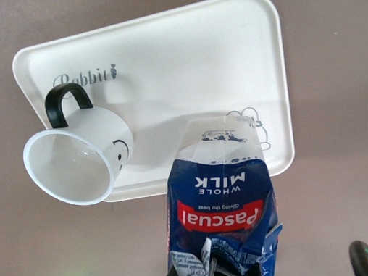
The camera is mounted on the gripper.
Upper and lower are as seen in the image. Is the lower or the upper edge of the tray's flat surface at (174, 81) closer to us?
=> Upper
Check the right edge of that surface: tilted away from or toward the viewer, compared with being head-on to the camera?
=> Toward
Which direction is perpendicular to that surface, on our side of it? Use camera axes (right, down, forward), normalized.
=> [-0.19, 0.44, -0.88]
